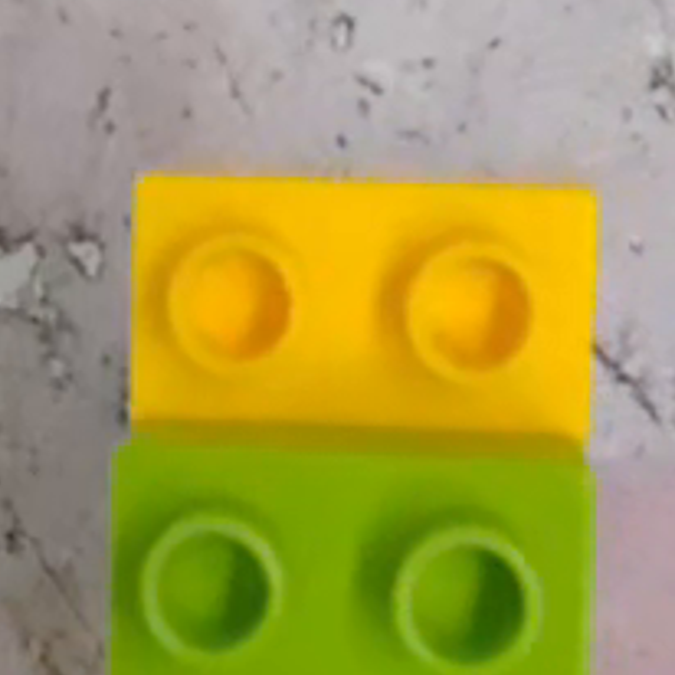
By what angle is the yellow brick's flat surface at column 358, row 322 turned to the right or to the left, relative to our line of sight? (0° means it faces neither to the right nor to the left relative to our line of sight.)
left by 3°
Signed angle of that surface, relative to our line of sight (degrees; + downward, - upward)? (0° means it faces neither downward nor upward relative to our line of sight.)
-5
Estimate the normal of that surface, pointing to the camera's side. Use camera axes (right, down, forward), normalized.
x=-0.07, y=-0.08, z=-0.99
